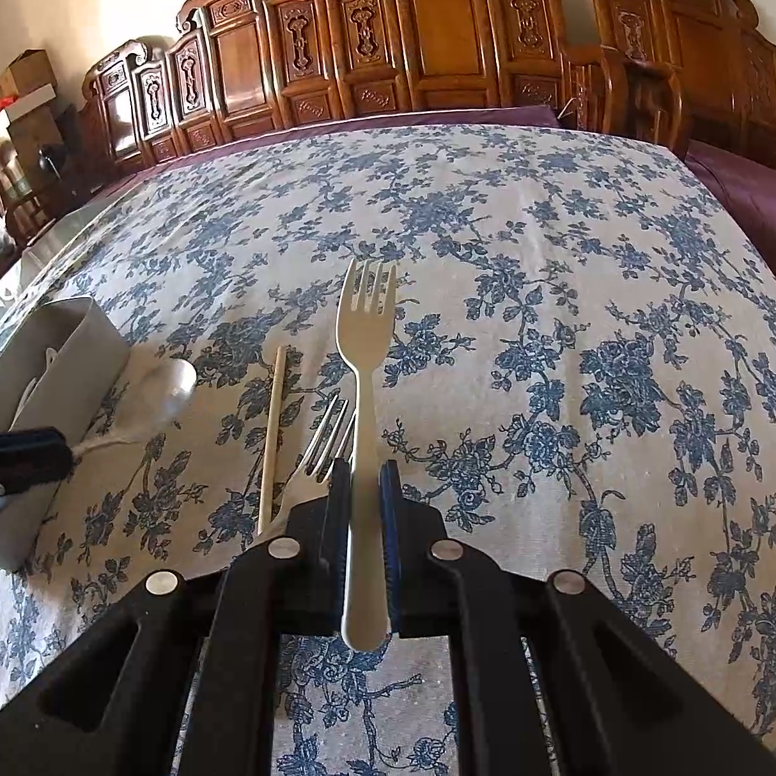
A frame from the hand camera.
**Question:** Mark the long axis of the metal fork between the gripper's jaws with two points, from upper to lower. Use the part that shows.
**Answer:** x=364, y=261 and x=367, y=651

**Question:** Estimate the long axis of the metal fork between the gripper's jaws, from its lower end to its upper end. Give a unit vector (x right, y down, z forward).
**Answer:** (-0.04, -0.78, 0.63)

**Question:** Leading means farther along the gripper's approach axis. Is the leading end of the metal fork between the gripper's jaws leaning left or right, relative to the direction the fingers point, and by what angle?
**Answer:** 0 degrees

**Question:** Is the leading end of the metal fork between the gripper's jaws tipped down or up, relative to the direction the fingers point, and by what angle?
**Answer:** 35 degrees up

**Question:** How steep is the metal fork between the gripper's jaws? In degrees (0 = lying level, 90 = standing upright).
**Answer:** 1 degree

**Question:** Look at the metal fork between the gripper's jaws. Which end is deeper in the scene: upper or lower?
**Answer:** upper

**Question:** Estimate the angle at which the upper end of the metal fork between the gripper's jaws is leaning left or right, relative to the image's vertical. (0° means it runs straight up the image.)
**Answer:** 0 degrees

